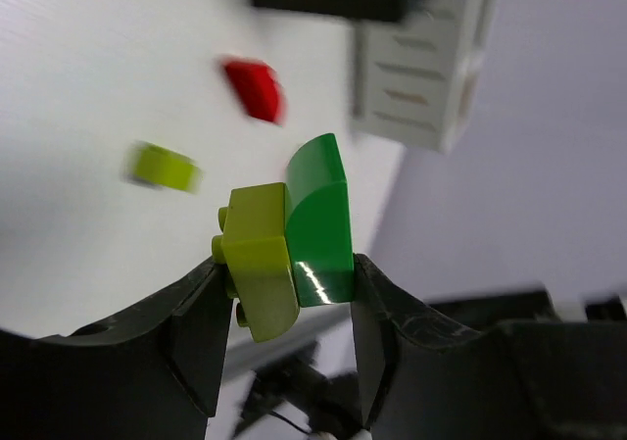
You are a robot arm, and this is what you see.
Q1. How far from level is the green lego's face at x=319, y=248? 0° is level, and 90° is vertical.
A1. 55°.

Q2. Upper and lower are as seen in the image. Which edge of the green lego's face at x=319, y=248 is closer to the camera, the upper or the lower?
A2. The upper edge.

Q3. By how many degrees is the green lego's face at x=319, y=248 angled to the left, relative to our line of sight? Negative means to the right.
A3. -4

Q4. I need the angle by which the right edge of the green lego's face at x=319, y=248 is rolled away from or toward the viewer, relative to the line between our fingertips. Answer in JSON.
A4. {"direction": "away", "degrees": 2}

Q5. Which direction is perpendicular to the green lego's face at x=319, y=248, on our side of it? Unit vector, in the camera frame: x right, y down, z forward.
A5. [0.05, 0.56, -0.83]

